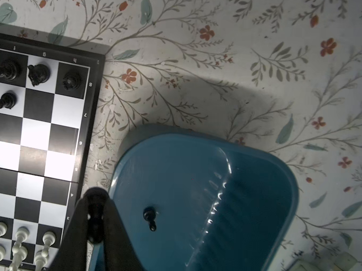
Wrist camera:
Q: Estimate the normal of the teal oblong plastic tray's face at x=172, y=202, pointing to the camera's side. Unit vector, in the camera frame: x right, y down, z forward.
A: (0.36, 0.35, -0.86)
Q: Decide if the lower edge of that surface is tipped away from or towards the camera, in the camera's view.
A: Away
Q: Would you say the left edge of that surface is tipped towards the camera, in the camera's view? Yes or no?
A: Yes
